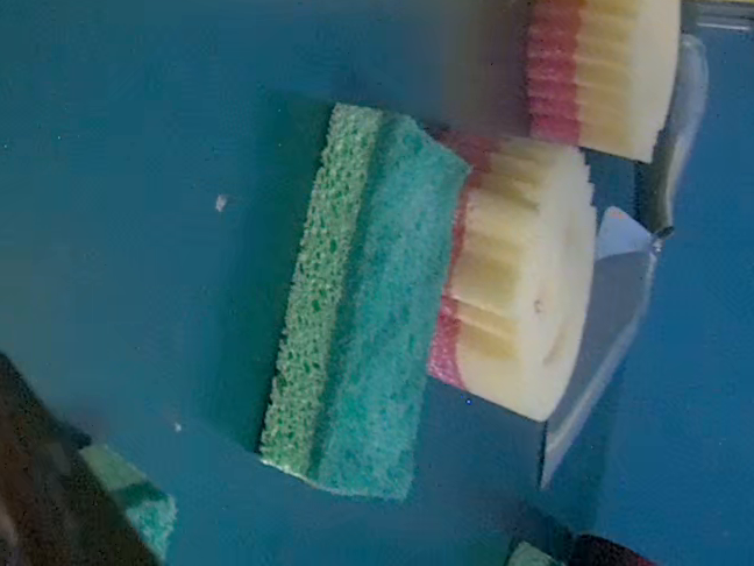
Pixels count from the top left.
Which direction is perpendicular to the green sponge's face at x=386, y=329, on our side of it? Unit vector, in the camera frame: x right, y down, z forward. x=0.92, y=0.24, z=-0.32
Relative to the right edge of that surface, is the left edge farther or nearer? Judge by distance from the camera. nearer
